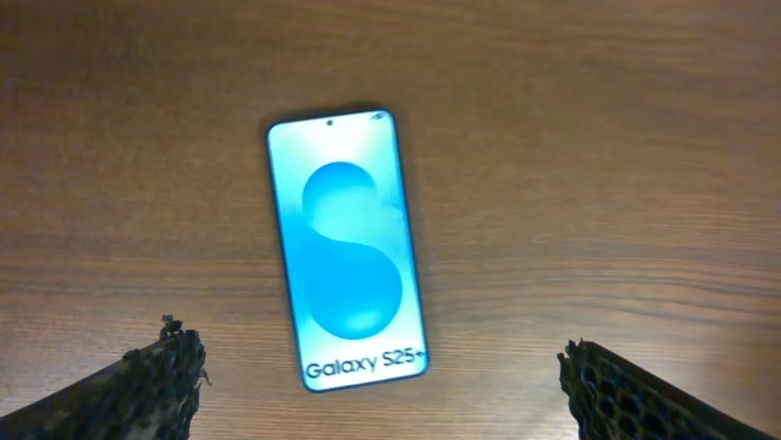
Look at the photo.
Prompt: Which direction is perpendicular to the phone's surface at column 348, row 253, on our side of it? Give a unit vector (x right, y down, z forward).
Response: [0.06, 0.00, -1.00]

